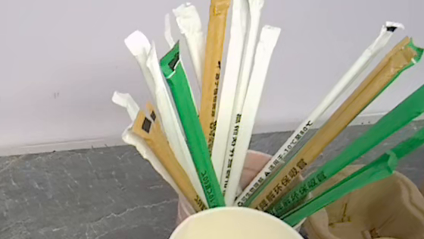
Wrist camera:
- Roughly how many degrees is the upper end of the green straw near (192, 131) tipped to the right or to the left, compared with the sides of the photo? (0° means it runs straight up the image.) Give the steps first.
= Ends: upper (166, 49); lower (217, 208)
Result: 18 degrees to the left
